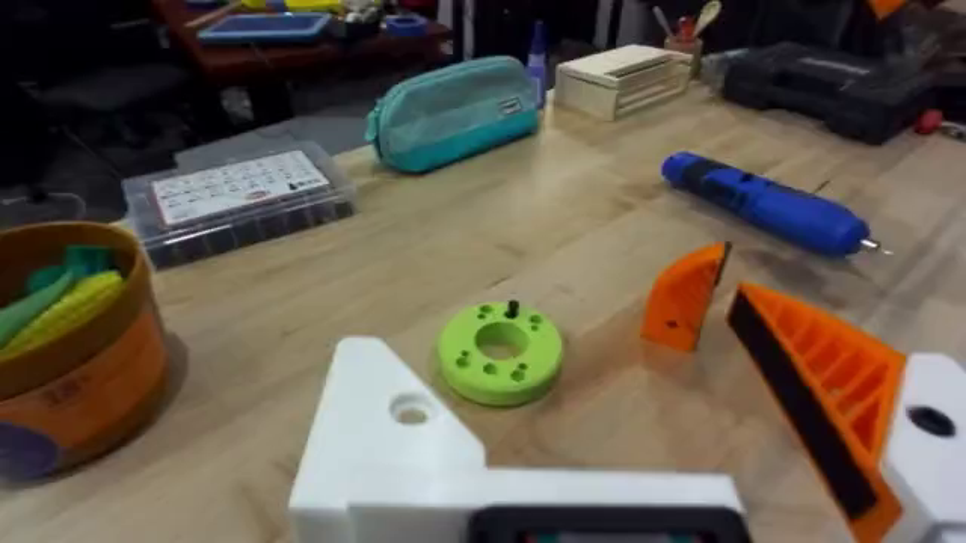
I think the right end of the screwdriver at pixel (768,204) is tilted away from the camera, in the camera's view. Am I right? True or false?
false
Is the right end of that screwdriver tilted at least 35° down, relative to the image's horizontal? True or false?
false
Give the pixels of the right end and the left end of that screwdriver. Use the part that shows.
(886,257) and (666,159)
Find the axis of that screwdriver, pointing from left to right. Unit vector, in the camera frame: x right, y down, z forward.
x=0.59, y=0.49, z=-0.64
